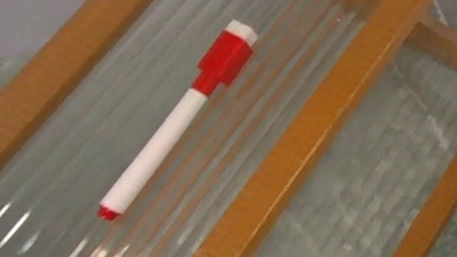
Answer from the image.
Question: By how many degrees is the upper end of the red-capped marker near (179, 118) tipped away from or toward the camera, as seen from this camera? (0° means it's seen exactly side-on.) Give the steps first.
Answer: Ends: upper (250, 26); lower (103, 218)
Axis, lower to upper (right, down, forward): x=0.55, y=-0.83, z=0.14
Result: Away by 7°.

